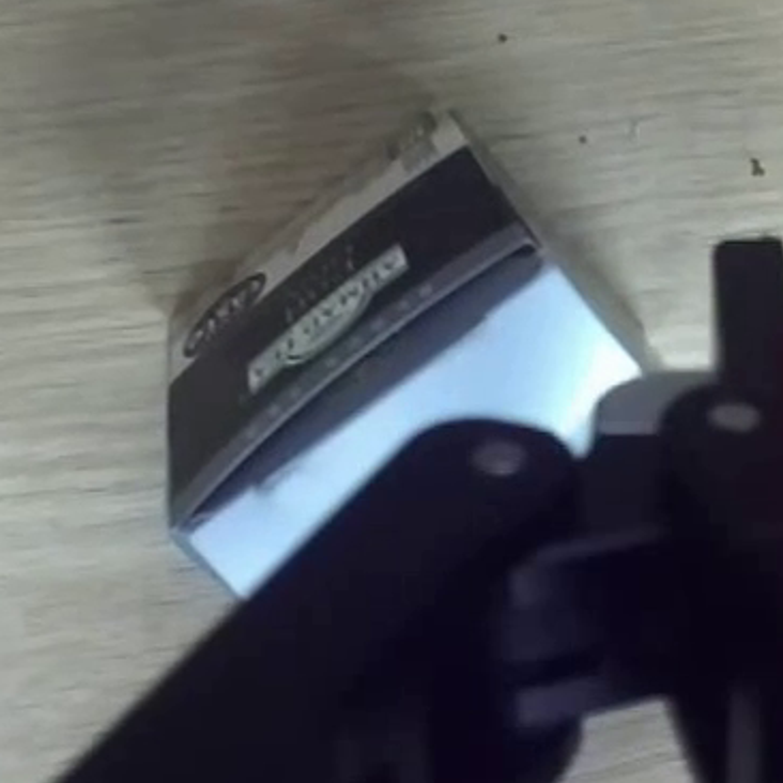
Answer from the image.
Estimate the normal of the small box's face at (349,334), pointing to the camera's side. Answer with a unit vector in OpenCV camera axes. [-0.64, -0.63, -0.44]
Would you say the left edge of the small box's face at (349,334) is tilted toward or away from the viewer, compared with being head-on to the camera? away
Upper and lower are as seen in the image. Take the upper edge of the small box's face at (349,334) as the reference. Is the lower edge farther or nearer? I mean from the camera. nearer
